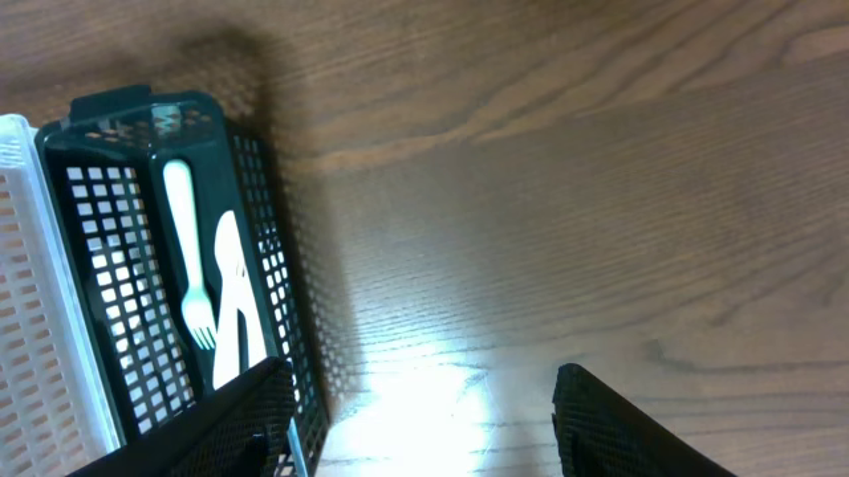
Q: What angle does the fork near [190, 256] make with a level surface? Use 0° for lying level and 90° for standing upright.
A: 2°
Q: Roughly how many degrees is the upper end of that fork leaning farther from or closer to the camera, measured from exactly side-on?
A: 5° closer to the camera
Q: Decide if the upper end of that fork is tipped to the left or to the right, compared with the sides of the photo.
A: to the left
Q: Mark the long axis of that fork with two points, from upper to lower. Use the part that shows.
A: [177, 160] and [204, 350]
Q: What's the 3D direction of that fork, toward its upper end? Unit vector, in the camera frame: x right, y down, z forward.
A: (-0.09, -0.99, -0.10)
